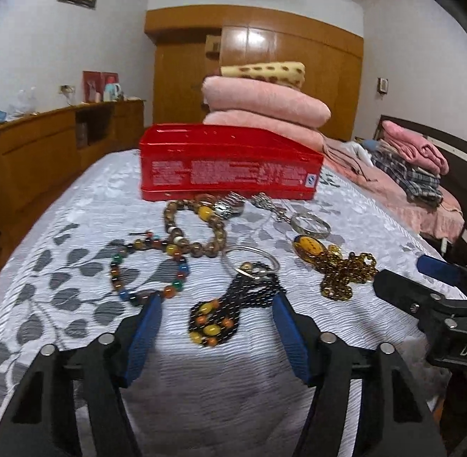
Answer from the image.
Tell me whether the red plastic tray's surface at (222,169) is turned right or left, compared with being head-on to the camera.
Right

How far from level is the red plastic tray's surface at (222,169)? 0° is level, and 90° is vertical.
90 degrees

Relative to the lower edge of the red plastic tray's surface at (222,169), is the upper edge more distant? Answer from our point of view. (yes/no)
No

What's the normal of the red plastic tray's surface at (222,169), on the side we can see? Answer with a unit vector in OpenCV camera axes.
(0.27, 0.54, -0.80)

